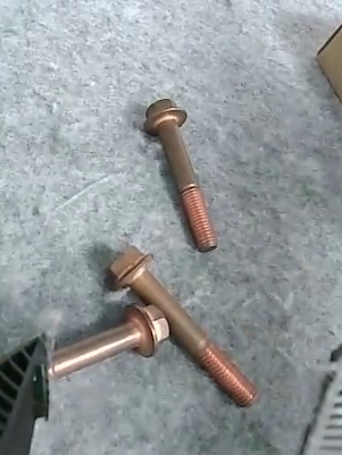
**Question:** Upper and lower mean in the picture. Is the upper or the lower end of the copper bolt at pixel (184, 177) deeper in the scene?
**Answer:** Upper.

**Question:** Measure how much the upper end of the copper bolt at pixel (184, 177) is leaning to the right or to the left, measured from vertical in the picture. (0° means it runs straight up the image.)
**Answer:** 19 degrees left.

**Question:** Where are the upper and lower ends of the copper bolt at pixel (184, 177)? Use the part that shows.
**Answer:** (157, 101) and (210, 250)

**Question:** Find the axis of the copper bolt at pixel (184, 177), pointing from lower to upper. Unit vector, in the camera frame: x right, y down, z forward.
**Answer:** (-0.29, -0.87, 0.40)

